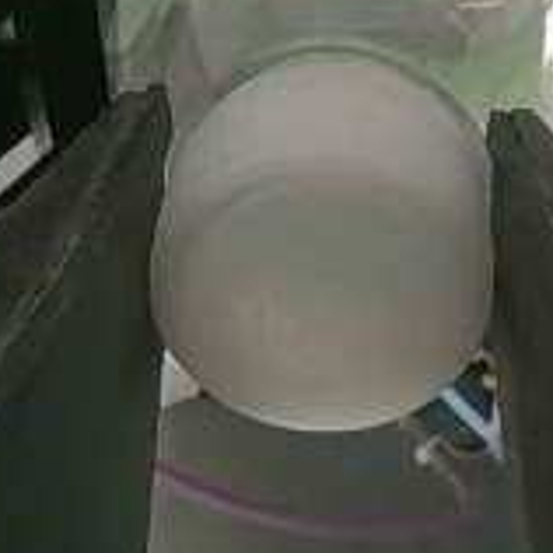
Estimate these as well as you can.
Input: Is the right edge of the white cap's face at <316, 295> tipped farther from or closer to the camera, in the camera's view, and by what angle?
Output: closer by 4°
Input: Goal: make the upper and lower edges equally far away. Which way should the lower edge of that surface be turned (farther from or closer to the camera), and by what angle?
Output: turn it closer to the camera by 30°
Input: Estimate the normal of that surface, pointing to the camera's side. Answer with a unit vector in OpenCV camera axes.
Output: x=-0.08, y=0.49, z=-0.87
